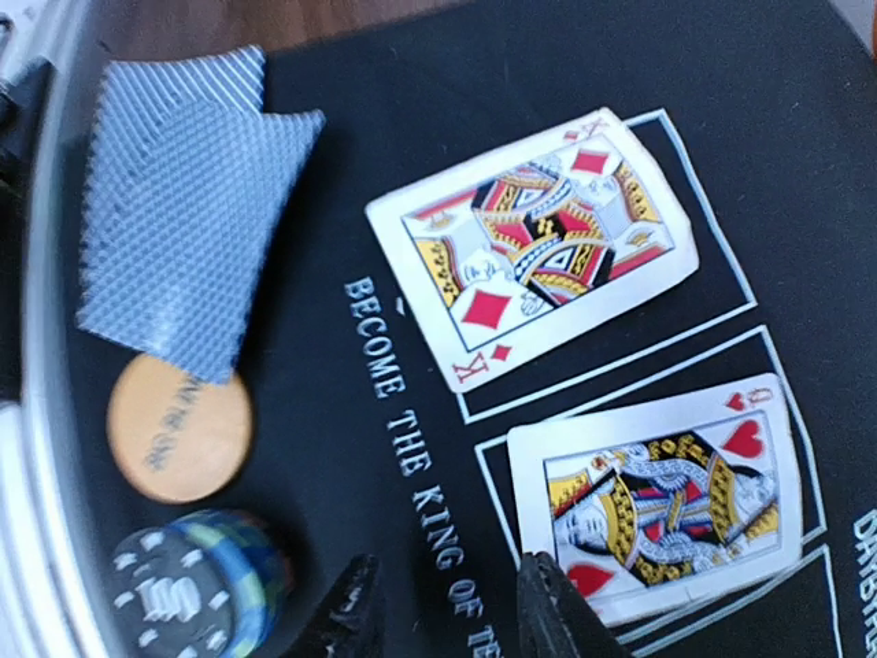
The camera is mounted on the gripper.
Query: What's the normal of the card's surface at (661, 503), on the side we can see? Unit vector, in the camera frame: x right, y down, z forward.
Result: x=-0.09, y=-0.22, z=-0.97
